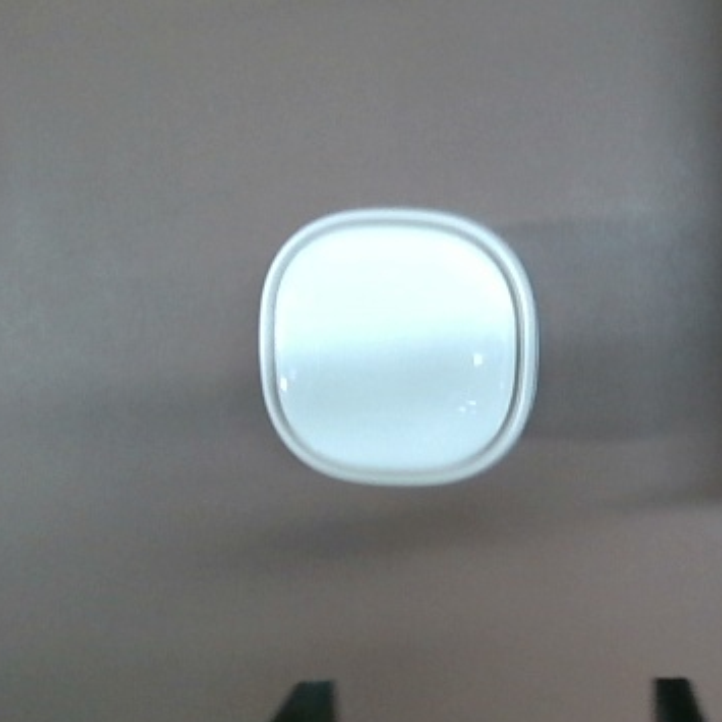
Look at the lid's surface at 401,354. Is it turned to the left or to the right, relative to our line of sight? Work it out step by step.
Normal (right, down, forward): (-0.19, 0.04, -0.98)
Result: To the left
